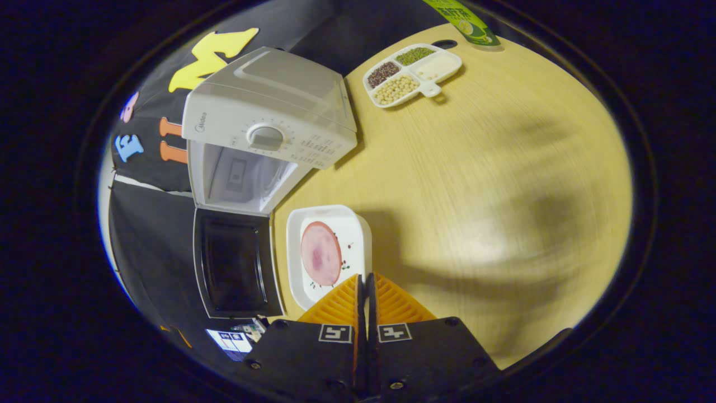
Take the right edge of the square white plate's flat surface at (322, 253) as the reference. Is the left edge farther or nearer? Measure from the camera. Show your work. Normal (right, down, forward): (-0.68, -0.13, -0.73)
Result: farther
